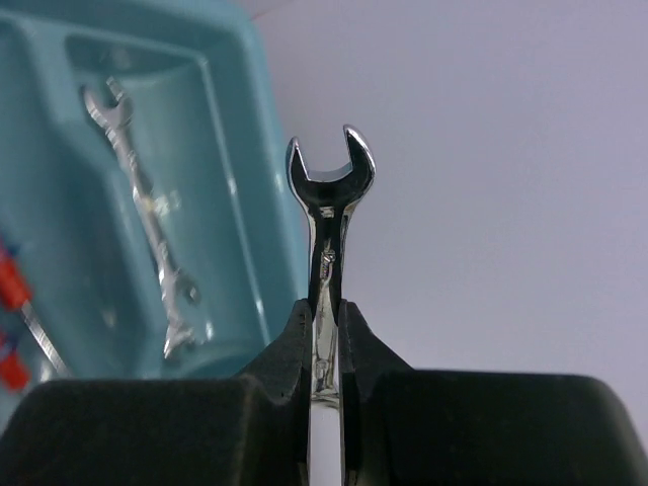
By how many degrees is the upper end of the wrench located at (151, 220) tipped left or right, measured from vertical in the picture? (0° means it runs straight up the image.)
left by 20 deg
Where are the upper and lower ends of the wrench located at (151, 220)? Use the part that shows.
(101, 79) and (196, 346)
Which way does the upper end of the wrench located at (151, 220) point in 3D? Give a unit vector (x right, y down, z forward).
[-0.26, -0.95, -0.20]
